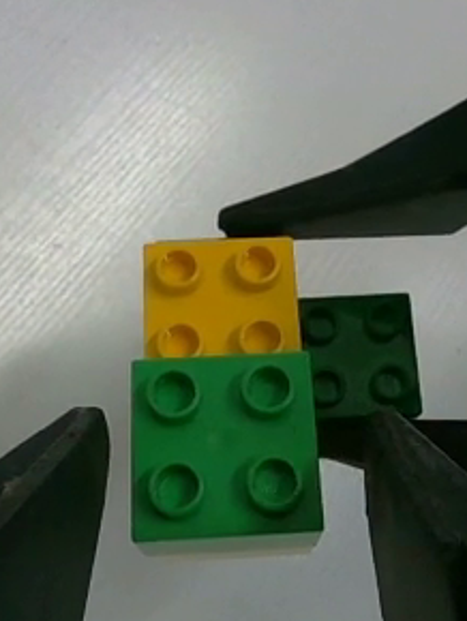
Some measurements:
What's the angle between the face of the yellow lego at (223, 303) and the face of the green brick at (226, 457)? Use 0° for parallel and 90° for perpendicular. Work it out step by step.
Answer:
Normal (right, down, forward): (0.01, -0.34, -0.94)
Other normal: (0.03, -0.33, -0.94)
Result: 2°
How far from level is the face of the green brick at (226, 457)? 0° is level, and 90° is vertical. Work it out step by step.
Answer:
Normal (right, down, forward): (0.03, -0.33, -0.94)
Up: (0.36, -0.10, -0.93)
Result: 23°
